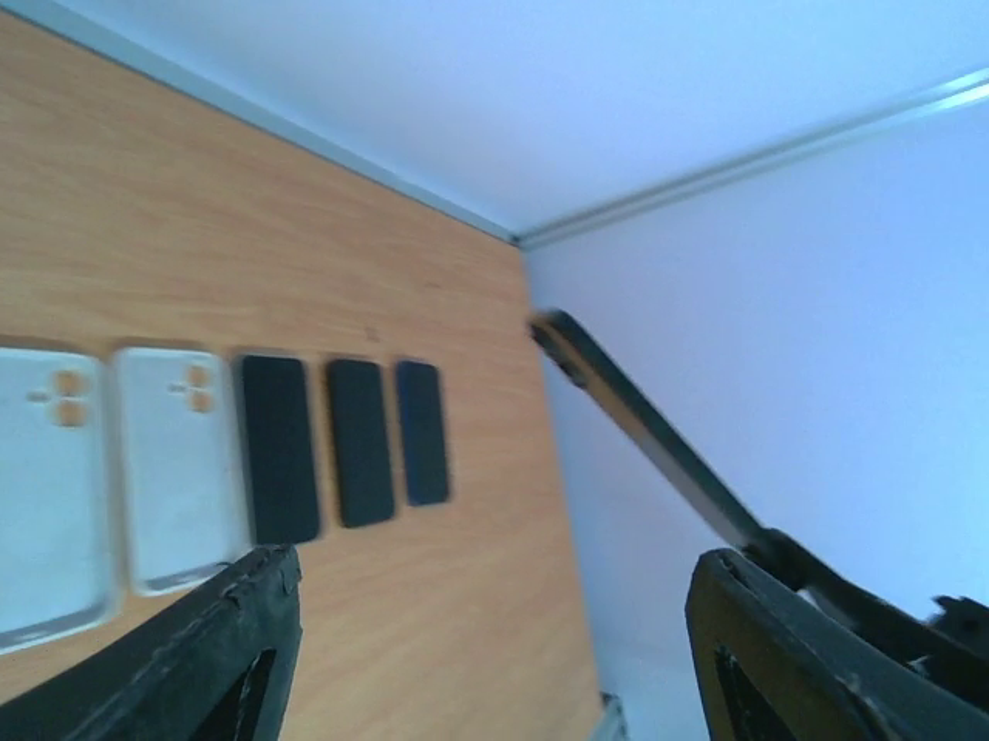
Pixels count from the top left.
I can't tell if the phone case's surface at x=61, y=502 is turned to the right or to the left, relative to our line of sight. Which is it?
right
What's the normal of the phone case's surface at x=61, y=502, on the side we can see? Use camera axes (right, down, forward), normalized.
x=0.85, y=-0.22, z=-0.47
